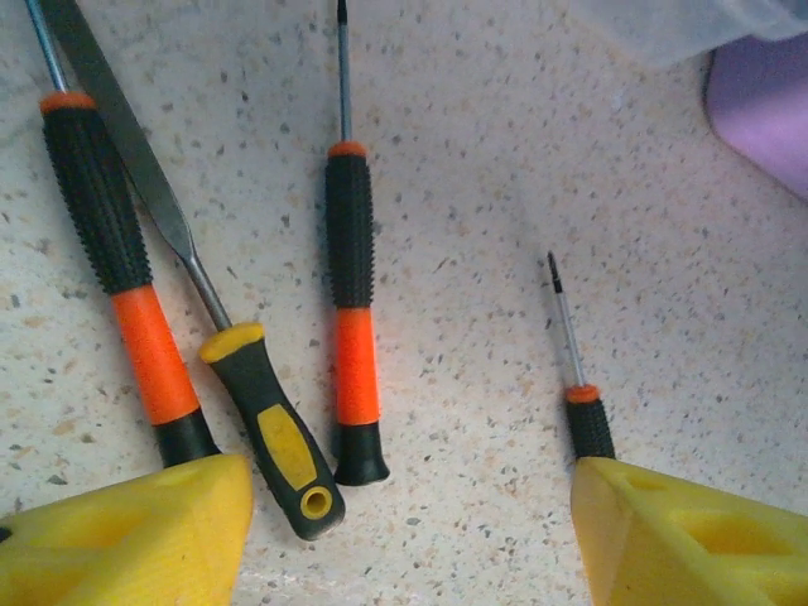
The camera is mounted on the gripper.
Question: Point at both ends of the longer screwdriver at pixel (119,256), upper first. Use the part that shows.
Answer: (25,0) and (193,463)

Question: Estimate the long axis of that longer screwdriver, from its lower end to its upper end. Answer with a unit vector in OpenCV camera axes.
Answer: [-0.29, -0.95, -0.10]

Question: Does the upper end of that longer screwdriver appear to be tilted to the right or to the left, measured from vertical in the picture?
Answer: Left

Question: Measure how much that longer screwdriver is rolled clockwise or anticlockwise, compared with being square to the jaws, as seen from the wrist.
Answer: Anticlockwise by 18°

